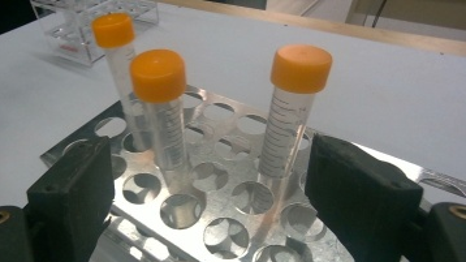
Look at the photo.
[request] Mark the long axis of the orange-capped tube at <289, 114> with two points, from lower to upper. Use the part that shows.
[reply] <271, 176> and <308, 45>
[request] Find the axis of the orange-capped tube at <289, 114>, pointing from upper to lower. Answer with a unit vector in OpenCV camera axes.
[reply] [-0.08, 0.75, 0.66]
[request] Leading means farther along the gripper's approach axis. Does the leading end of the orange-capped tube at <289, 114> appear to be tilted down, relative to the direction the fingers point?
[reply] Yes.
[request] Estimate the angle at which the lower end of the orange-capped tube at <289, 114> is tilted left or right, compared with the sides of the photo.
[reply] 16° left.
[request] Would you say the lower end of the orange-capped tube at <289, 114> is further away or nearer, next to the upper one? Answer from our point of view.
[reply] Further away.
